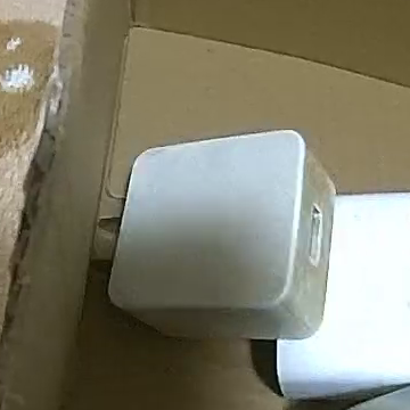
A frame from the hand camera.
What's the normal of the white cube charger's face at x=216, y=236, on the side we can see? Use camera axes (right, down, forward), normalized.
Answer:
[-0.45, -0.42, -0.79]
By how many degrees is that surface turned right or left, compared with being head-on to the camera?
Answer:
Left by 28°.
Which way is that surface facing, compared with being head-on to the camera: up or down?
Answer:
Up.
